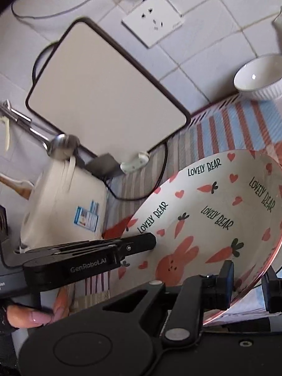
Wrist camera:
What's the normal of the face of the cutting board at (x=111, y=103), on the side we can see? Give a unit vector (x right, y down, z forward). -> [-0.14, 0.77, -0.62]
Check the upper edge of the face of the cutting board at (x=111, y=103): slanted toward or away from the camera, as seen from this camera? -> toward
